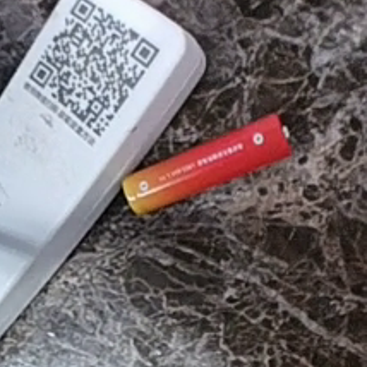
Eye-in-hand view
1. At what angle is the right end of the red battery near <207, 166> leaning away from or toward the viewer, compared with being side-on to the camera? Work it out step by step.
Ends: right <287, 133>; left <127, 198>
Axis, left to right (right, down, forward): x=0.91, y=-0.36, z=-0.19
Result: Toward by 8 deg.
